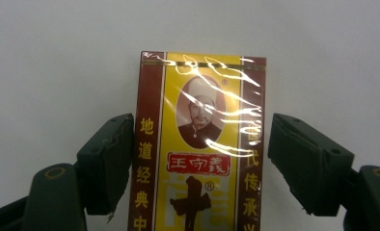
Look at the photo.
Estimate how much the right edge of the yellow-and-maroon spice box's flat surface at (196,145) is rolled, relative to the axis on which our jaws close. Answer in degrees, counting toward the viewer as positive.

1

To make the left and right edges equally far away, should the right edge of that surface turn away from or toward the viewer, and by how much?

turn it 3° toward the viewer

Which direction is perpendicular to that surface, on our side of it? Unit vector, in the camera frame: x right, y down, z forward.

x=0.02, y=-0.07, z=-1.00

